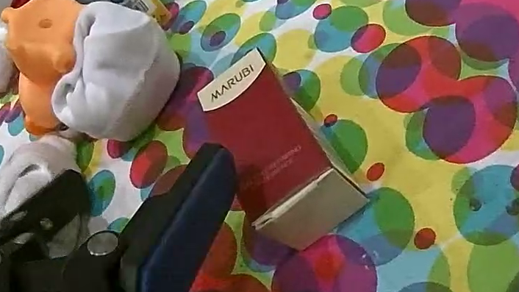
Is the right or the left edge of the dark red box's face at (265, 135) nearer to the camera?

The right edge

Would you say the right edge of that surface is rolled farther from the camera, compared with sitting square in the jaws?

No

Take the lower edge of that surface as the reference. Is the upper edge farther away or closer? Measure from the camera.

Farther away

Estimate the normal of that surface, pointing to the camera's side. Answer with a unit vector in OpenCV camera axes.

[-0.51, -0.44, -0.74]

